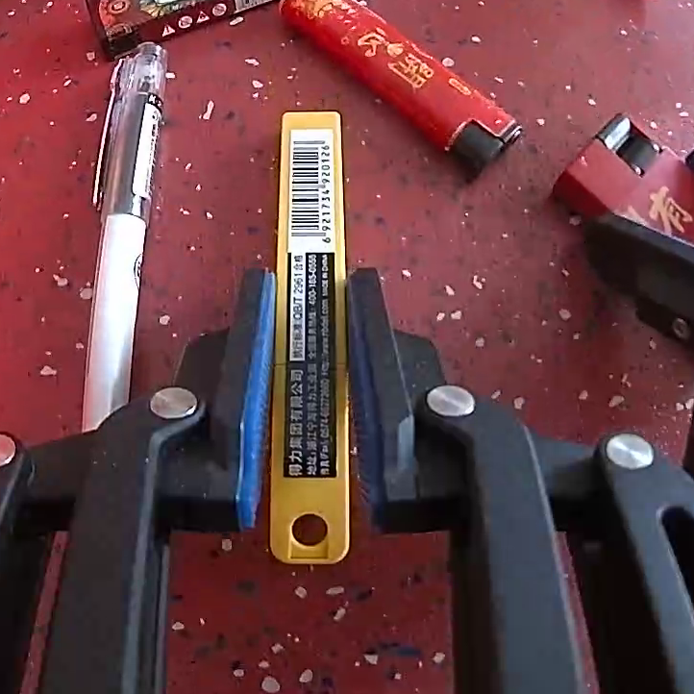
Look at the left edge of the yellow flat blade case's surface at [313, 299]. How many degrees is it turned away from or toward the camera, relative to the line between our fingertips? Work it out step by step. Normal (right, down, forward): (0.03, -0.26, -0.97)
Line between the fingertips: (1.00, -0.01, 0.08)
Result: Away from the camera by 3 degrees.
